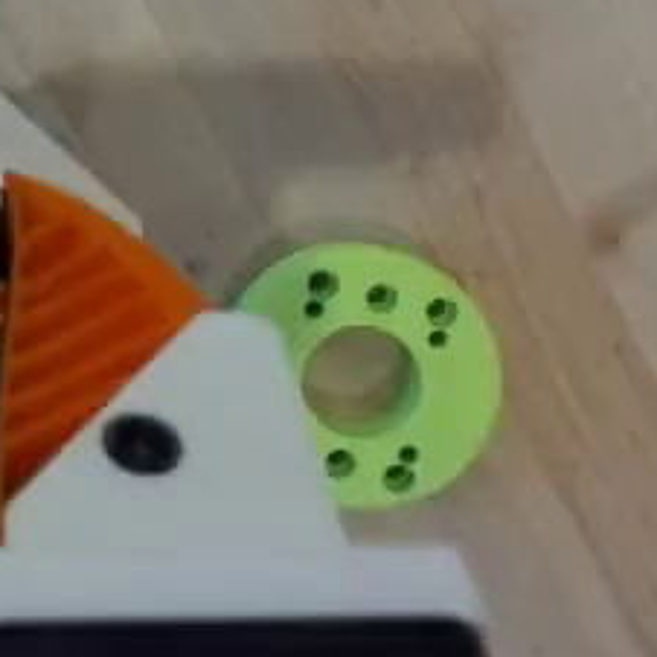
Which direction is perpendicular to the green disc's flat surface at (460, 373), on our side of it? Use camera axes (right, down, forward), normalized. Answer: x=0.18, y=0.20, z=-0.96
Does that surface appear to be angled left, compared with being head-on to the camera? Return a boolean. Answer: false
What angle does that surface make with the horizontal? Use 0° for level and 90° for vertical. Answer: 2 degrees
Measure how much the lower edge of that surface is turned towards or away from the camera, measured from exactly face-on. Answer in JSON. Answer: {"direction": "away", "degrees": 14}
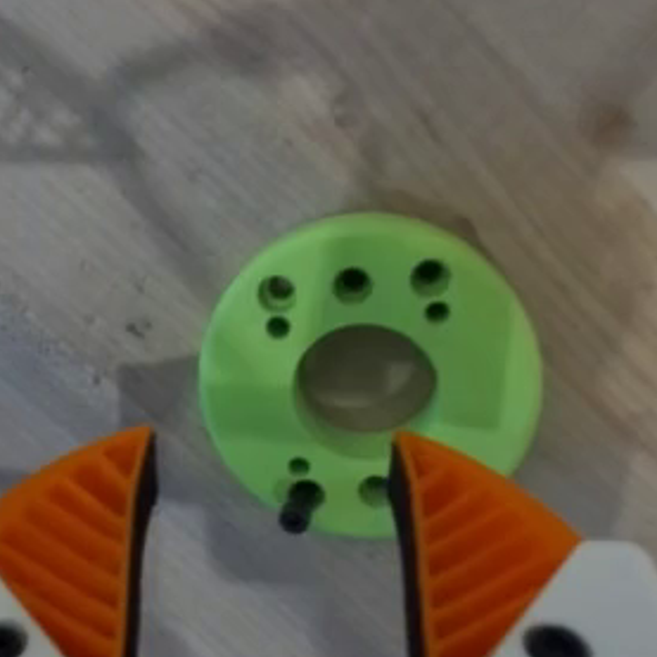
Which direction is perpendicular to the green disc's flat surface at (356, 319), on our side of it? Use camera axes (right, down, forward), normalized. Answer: x=-0.06, y=0.28, z=-0.96
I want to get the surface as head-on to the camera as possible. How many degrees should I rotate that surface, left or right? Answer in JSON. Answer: {"turn": "right", "degrees": 2}
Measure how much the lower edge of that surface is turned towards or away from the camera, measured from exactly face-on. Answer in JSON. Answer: {"direction": "away", "degrees": 16}
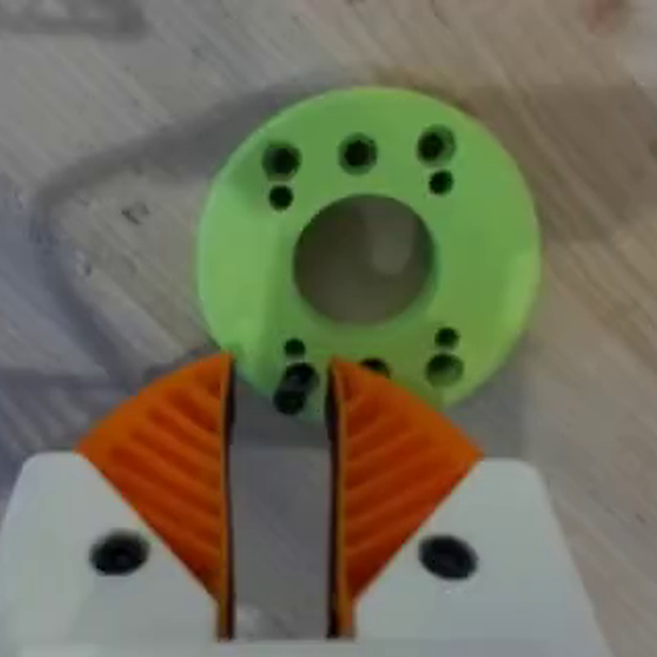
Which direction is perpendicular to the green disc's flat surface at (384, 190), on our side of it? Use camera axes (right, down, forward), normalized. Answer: x=0.01, y=0.19, z=-0.98
